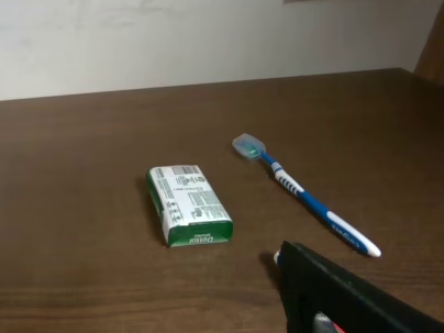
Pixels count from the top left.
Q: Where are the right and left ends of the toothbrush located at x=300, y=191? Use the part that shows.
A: x=375, y=259 and x=239, y=135
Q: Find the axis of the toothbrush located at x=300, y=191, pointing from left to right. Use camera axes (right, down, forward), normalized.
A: (0.45, 0.55, -0.71)
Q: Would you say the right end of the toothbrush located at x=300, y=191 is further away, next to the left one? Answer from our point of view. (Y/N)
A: N
